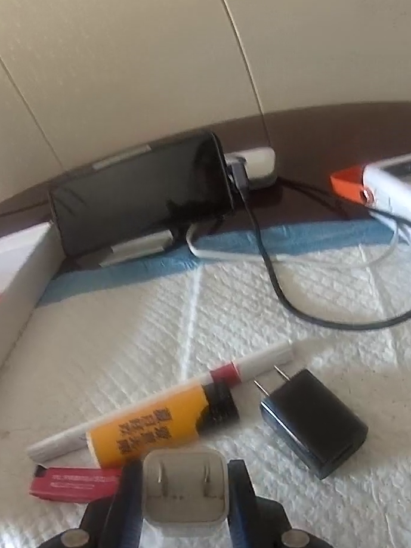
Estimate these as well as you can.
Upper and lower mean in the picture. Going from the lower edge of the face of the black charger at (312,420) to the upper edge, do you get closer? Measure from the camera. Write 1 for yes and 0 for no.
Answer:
0
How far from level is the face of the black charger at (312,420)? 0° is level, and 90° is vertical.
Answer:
2°.
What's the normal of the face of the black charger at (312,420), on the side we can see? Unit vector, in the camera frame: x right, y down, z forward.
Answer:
[-0.27, -0.73, -0.63]
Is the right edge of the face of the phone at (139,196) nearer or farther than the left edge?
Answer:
Nearer.
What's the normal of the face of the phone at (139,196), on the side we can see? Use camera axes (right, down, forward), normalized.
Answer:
[-0.19, 0.19, -0.96]
